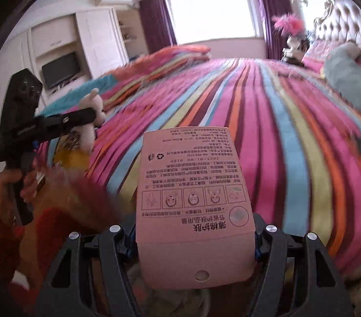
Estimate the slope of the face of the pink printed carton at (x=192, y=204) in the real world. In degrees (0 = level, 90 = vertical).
23 degrees
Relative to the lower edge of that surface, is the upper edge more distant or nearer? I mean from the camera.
more distant
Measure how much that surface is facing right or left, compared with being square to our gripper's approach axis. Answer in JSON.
{"direction": "right", "degrees": 6}
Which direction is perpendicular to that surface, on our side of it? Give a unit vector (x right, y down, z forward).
[0.00, -0.50, -0.87]
